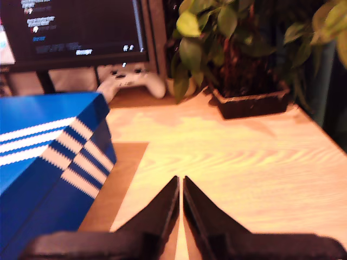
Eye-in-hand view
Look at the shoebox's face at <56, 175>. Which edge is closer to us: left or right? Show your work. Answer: Normal (right, down, forward): x=0.99, y=0.03, z=-0.15
Result: left
